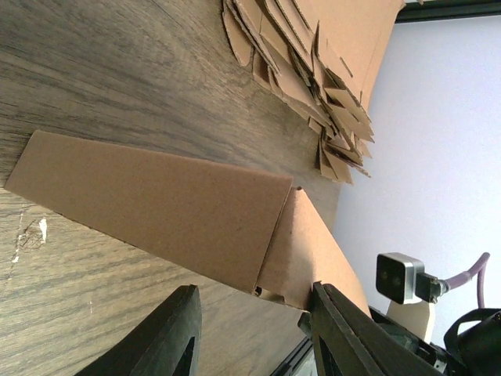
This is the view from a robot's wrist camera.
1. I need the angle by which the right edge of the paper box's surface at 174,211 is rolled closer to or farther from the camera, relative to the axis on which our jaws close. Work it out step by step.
Normal (right, down, forward): [-0.39, -0.34, -0.85]
Line between the fingertips: [1.00, -0.01, -0.02]
Result: closer to the camera by 22°
